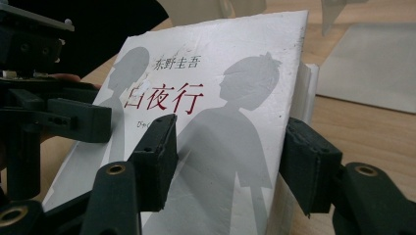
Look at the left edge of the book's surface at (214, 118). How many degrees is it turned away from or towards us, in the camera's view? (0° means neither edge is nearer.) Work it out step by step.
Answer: Normal (right, down, forward): x=-0.44, y=-0.41, z=-0.80
Result: Away from us by 27°
